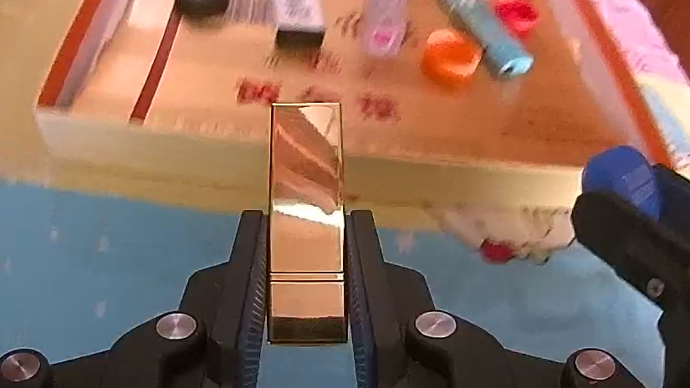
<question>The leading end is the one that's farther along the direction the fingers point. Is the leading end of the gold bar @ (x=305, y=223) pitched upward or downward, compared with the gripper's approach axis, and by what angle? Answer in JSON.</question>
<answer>{"direction": "up", "degrees": 44}</answer>
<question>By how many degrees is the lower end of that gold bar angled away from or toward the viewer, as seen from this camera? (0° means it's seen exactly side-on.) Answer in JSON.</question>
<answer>{"direction": "toward", "degrees": 17}</answer>
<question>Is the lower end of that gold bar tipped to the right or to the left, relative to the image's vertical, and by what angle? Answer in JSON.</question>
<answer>{"direction": "right", "degrees": 2}</answer>
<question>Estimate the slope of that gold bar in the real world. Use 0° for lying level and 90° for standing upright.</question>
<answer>11 deg</answer>
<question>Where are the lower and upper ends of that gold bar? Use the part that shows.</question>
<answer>(x=309, y=343) and (x=302, y=103)</answer>
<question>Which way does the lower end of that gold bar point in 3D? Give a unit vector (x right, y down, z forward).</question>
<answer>(0.06, 0.94, -0.33)</answer>
